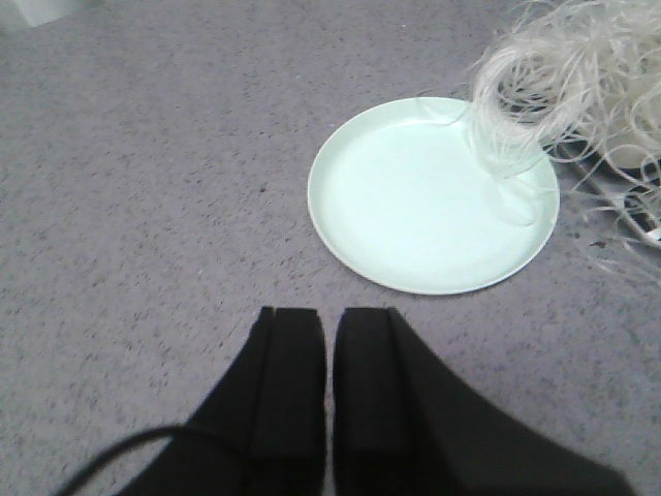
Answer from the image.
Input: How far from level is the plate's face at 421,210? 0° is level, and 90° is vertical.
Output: 0°
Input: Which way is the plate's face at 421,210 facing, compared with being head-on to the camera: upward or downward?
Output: Up
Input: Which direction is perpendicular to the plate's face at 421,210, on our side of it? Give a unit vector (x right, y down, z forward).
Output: x=-0.11, y=-0.50, z=-0.86
